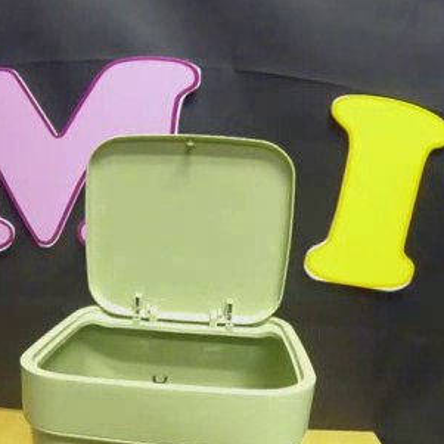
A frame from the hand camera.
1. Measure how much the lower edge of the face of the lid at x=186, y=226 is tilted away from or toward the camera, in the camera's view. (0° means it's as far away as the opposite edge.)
5° away
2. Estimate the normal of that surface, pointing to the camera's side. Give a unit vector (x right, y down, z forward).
x=-0.03, y=0.08, z=-1.00
